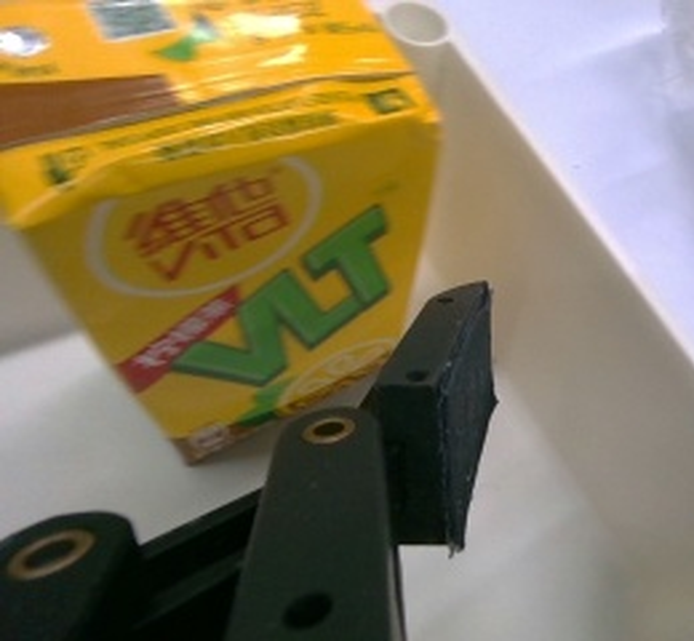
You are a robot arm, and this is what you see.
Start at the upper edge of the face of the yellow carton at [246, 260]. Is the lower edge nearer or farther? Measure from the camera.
Farther.

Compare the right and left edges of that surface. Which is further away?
The right edge.

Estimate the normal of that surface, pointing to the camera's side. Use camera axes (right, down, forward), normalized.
x=0.43, y=0.78, z=-0.47

